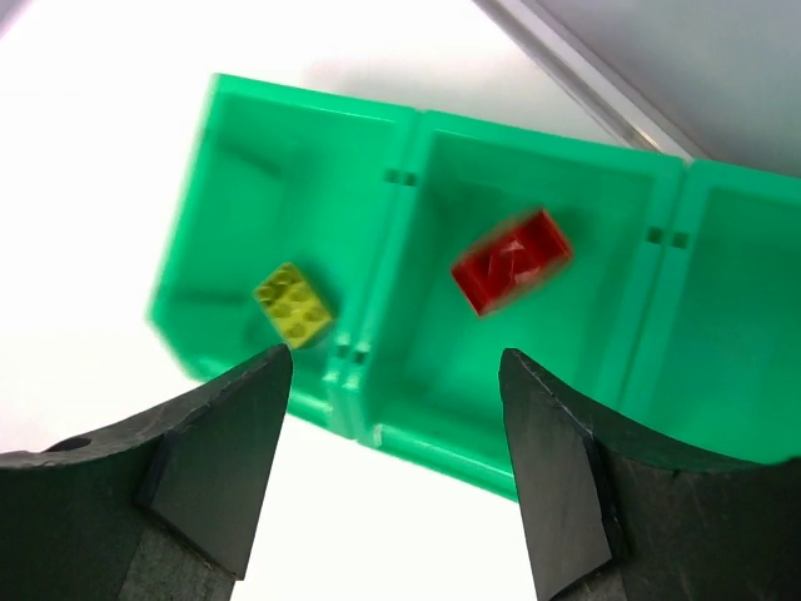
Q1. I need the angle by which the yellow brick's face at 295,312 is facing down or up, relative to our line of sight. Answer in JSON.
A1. {"direction": "up", "degrees": 4}

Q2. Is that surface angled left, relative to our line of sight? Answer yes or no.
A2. yes

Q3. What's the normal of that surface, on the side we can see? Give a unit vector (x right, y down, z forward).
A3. (-0.22, -0.08, -0.97)

